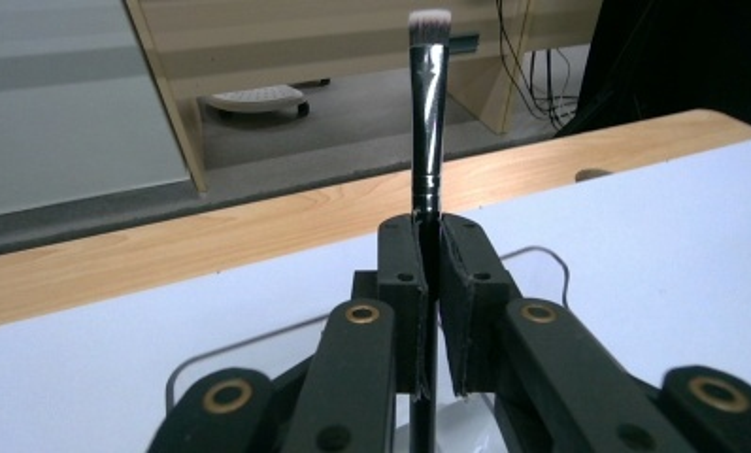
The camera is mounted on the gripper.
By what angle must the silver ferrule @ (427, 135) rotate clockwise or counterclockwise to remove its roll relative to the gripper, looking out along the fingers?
Turn it 1° counterclockwise.

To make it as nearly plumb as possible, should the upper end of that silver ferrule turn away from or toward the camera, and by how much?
Turn it 39° toward the camera.

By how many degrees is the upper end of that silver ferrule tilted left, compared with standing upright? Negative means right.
4

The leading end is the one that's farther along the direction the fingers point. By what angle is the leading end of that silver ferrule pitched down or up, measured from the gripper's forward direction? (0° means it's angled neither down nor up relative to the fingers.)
75° up.

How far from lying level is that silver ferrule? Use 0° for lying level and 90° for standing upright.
51°.

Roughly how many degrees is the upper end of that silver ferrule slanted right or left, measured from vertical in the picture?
1° right.

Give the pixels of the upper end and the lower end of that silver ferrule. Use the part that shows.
(429, 44) and (426, 220)

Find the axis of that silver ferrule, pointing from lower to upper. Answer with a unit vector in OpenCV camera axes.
[0.01, -1.00, -0.04]

